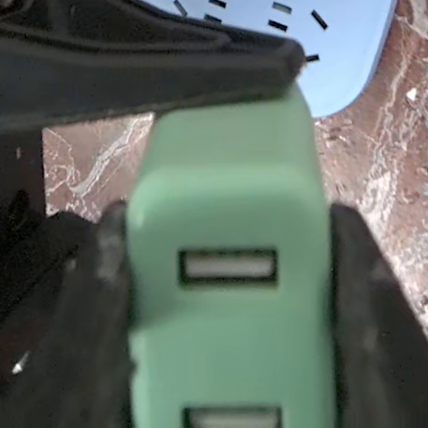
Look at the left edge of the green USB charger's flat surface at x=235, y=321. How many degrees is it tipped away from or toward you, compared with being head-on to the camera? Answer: 2 deg away from me
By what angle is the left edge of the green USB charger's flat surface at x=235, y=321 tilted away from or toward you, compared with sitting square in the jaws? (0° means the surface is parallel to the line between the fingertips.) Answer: 3 deg away from me
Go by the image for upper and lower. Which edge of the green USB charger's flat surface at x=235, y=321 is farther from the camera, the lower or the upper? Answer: the lower edge
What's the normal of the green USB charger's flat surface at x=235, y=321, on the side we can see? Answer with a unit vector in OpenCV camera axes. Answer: [-0.05, 0.46, -0.89]
